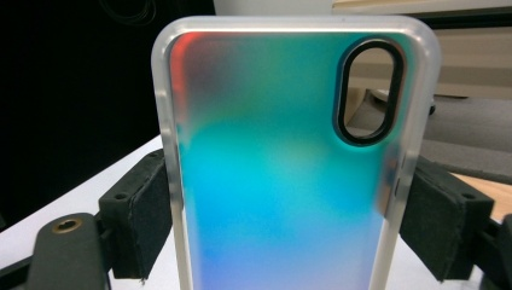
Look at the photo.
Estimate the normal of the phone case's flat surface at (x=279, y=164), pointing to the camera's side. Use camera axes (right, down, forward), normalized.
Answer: [-0.01, 0.35, -0.94]
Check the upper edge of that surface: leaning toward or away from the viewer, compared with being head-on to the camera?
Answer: toward
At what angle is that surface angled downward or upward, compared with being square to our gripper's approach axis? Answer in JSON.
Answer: {"direction": "down", "degrees": 3}
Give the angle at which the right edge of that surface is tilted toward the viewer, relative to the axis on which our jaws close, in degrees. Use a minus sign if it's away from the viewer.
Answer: 1
